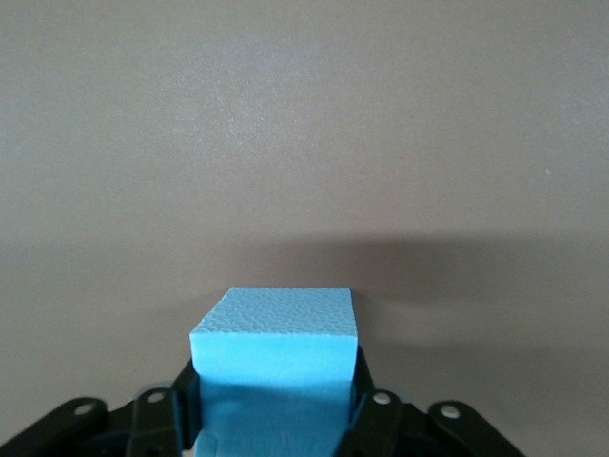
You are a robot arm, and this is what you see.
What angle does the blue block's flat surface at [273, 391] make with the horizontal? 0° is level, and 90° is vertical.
1°.
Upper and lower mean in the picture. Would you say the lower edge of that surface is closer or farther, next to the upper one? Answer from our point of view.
Farther.
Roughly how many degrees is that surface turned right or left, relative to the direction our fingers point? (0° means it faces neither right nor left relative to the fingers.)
Left by 3°.
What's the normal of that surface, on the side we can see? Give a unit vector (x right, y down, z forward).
(-0.04, 0.11, -0.99)
